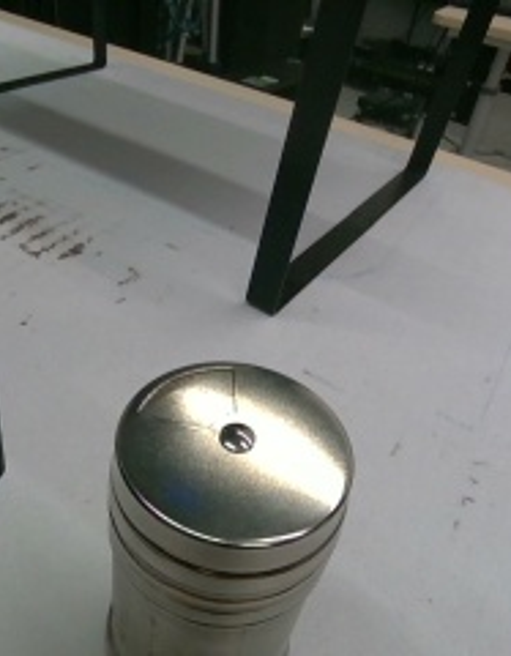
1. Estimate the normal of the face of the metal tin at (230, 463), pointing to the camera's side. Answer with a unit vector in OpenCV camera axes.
x=0.13, y=-0.74, z=-0.66
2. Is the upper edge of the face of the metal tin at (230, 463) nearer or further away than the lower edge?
further away
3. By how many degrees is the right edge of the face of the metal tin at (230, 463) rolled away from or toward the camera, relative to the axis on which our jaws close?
5° away
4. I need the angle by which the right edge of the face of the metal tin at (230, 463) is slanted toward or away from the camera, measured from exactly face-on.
7° away
